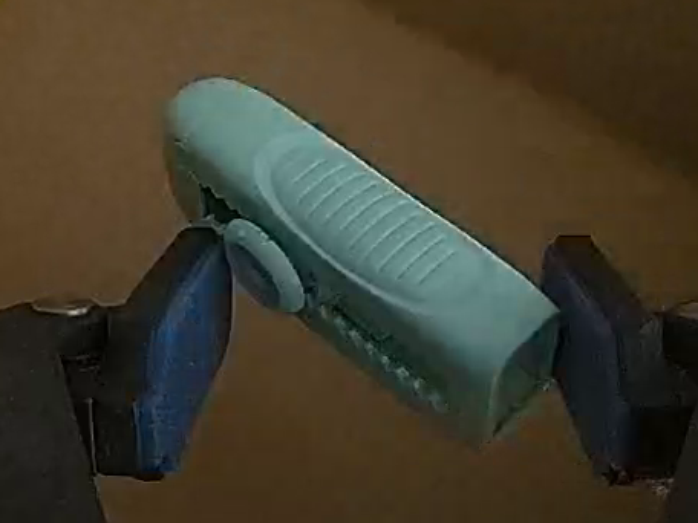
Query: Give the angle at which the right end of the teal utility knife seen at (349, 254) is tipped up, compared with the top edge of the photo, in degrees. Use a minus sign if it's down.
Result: -39
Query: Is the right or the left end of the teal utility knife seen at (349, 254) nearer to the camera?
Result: the right end
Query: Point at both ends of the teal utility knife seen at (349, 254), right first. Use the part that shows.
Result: (532, 398) and (169, 104)
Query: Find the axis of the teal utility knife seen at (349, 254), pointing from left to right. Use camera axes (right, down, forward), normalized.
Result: (0.71, 0.58, -0.39)
